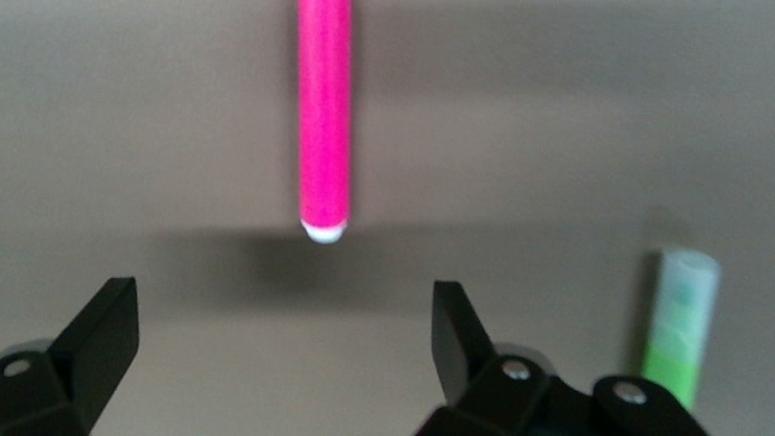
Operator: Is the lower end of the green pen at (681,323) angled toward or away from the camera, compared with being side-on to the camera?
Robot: away from the camera
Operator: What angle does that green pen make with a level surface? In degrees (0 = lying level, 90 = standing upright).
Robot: 4°
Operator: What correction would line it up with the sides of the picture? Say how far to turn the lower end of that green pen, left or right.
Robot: turn it 10° right
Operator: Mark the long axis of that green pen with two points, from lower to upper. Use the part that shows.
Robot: (667,401) and (693,250)
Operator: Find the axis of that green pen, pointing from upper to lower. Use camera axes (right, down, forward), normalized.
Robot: (-0.07, 0.93, 0.37)
